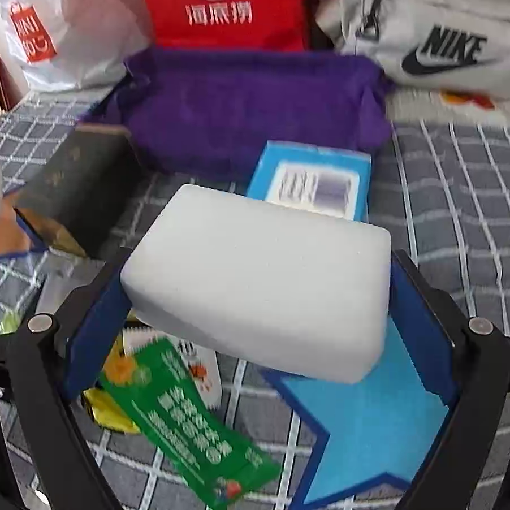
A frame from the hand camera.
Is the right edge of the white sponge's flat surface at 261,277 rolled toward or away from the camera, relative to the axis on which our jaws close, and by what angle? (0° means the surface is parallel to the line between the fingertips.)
0°
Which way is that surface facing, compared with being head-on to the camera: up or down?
up
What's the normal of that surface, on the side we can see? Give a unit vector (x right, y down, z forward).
x=0.00, y=-0.57, z=-0.82
